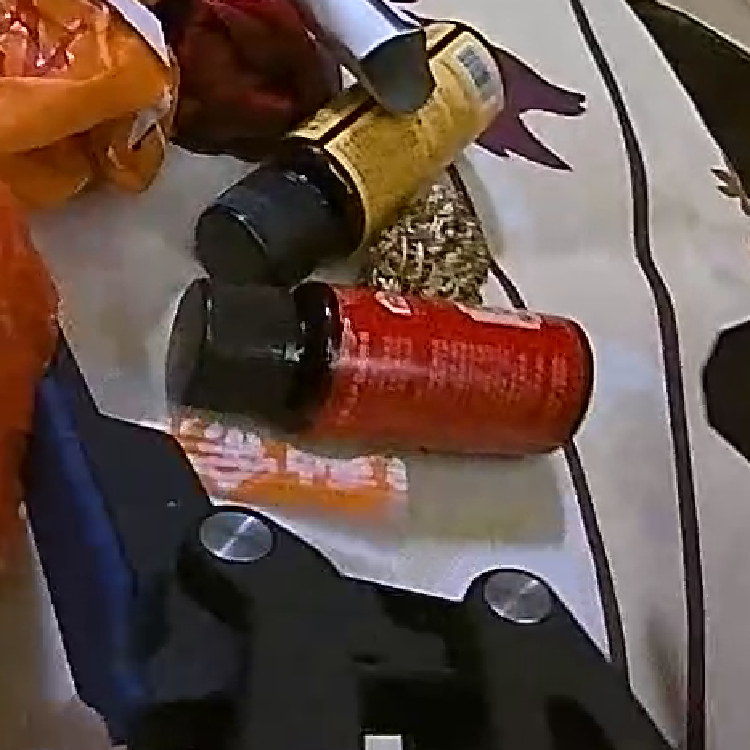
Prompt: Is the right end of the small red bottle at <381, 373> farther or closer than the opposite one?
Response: farther

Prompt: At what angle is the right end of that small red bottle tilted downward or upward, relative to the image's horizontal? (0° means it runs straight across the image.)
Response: 8° down

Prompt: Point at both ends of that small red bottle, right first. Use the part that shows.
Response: <590, 398> and <169, 341>

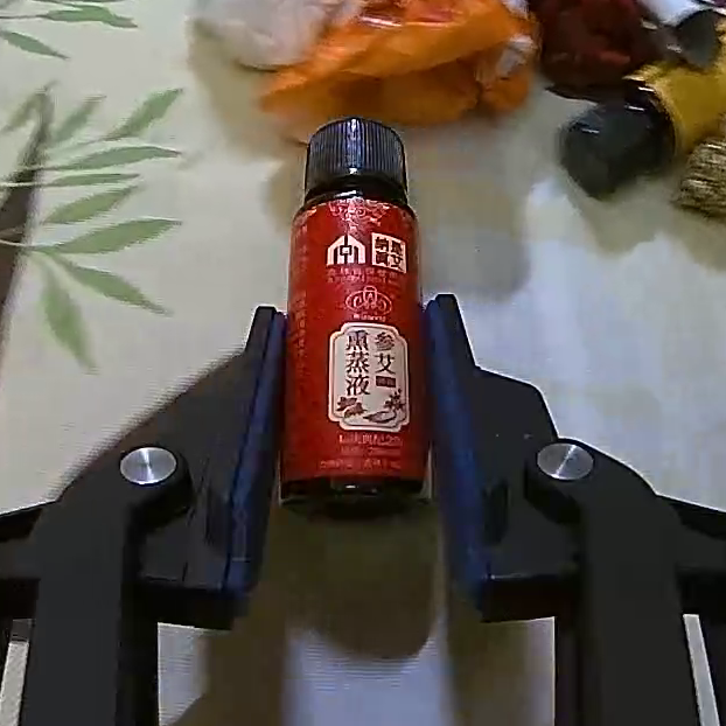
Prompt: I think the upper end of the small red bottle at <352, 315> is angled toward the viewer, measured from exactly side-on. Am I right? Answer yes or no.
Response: no

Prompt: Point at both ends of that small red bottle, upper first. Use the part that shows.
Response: <353, 117> and <352, 513>

